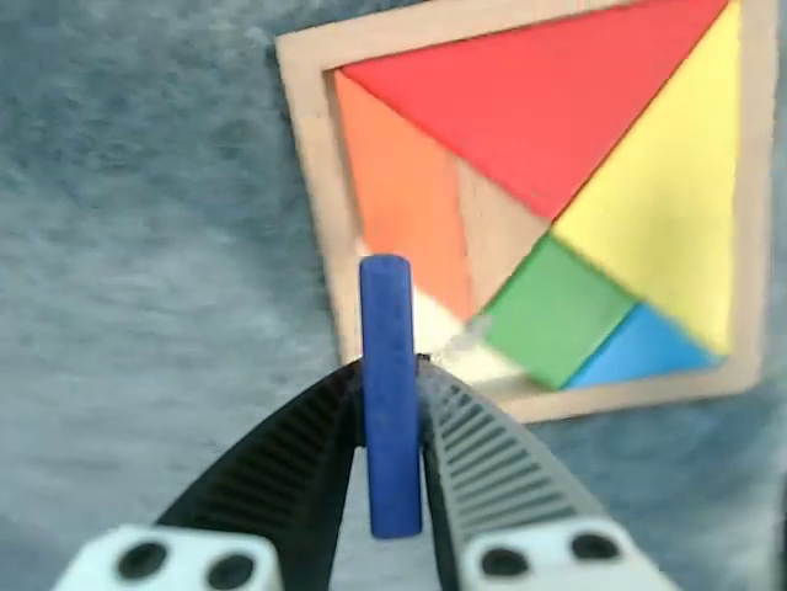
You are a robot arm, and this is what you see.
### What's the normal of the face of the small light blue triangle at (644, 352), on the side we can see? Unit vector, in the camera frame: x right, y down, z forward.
[0.02, 0.34, -0.94]

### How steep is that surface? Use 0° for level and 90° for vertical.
2 deg

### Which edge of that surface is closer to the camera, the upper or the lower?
the upper edge

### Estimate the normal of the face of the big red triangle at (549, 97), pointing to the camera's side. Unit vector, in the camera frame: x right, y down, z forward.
[0.00, 0.30, -0.95]

